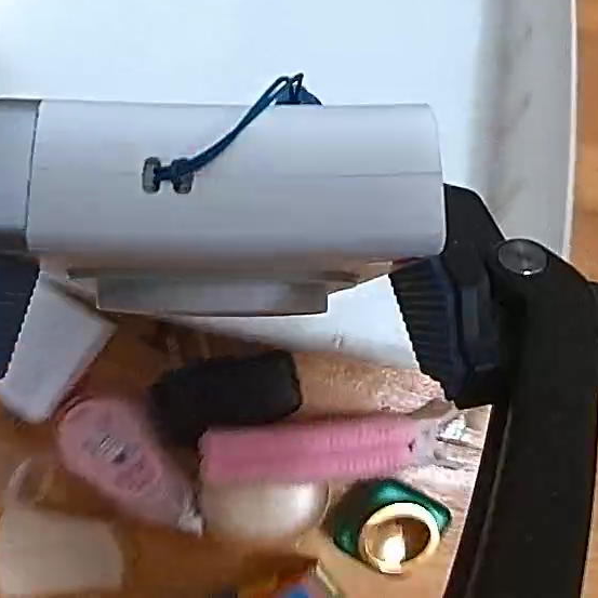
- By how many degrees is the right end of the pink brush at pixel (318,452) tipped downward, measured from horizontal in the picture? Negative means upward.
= -5
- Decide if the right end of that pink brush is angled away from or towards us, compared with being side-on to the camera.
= away from us
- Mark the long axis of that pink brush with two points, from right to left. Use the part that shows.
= (436,437) and (199,457)
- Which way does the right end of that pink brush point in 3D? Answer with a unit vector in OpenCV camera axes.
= (0.96, -0.01, 0.27)
